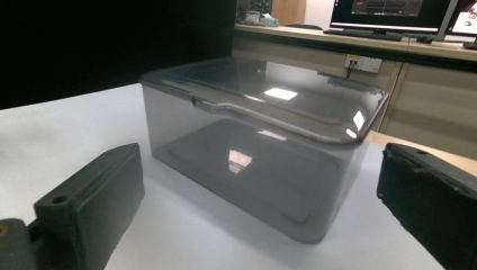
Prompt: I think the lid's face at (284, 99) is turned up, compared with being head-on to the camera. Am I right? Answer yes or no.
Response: Yes.

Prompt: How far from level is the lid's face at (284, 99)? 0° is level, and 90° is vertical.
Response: 1 degree.

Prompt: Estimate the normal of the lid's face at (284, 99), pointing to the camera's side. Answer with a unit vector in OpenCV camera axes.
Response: x=0.06, y=-0.88, z=-0.47

